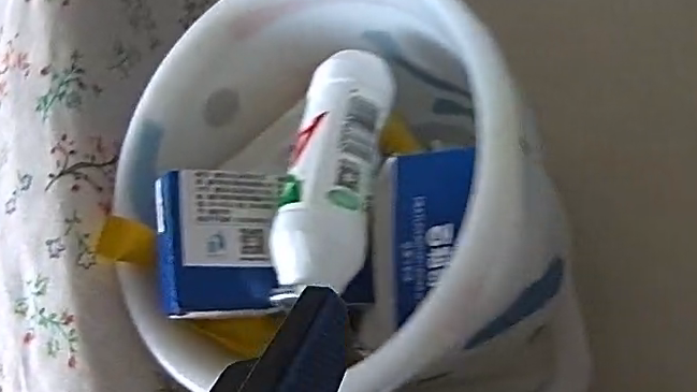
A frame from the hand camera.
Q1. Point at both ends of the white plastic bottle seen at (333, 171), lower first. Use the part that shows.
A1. (309, 292) and (361, 50)

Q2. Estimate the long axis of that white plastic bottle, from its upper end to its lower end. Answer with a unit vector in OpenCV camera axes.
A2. x=-0.18, y=0.91, z=-0.37

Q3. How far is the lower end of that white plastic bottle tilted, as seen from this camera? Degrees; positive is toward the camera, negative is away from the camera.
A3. 24

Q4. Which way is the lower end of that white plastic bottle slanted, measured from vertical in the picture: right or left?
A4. Left

